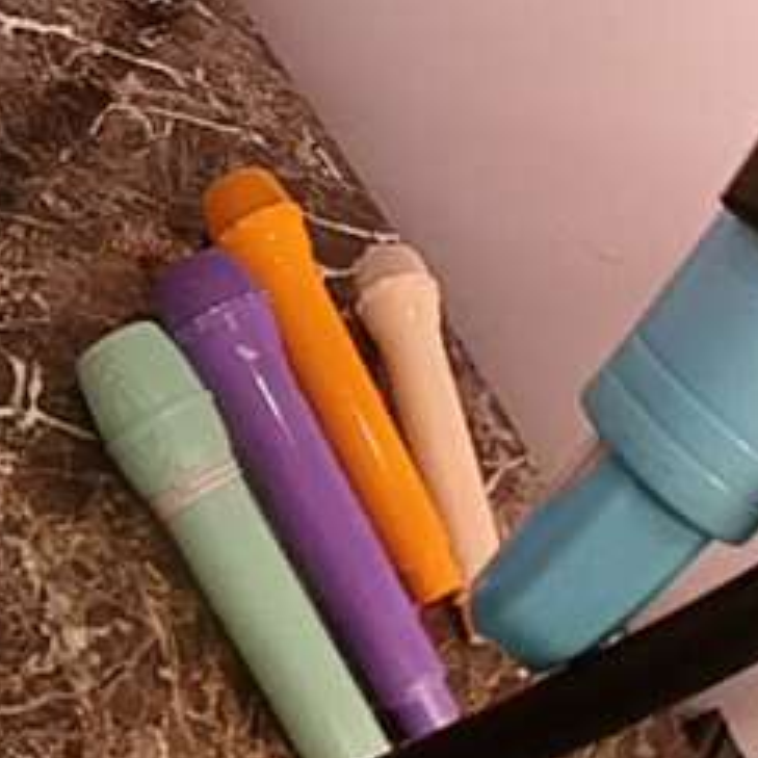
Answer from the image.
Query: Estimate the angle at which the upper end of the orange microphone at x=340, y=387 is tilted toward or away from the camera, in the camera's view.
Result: 8 deg away
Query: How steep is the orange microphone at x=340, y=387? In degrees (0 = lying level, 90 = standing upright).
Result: 5 deg
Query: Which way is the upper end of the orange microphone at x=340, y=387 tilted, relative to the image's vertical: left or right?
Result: left
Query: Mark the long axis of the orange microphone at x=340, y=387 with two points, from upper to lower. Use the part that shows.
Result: x=231, y=174 and x=443, y=602
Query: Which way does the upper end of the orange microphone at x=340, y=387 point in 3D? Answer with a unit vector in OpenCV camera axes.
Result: x=-0.45, y=-0.89, z=0.12
